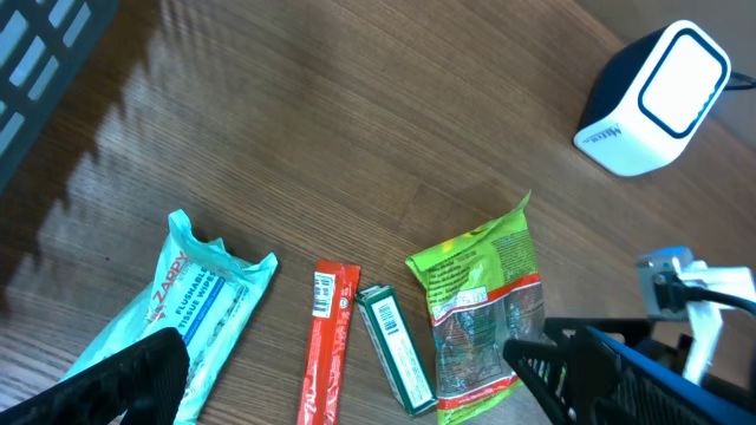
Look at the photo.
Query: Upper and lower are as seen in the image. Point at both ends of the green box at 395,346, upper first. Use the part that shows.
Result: 370,286 and 422,411
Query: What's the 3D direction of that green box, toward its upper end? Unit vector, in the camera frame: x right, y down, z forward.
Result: [-0.38, -0.92, 0.02]
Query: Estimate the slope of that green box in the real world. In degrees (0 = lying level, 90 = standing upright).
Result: 3 deg
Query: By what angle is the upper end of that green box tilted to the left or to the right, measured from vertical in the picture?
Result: Left by 23 deg
